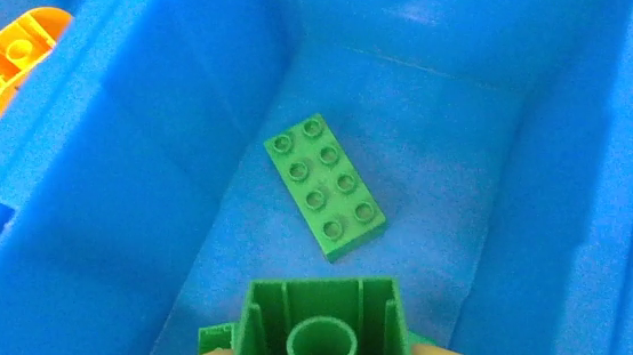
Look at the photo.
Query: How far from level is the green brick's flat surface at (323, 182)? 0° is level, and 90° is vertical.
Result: 1 deg
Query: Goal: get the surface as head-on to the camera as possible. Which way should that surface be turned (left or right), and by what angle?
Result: turn it right by 6 deg
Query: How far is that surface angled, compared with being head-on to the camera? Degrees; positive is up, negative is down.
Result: 20
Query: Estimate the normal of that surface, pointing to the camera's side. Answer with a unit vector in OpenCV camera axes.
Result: x=-0.11, y=-0.35, z=-0.93
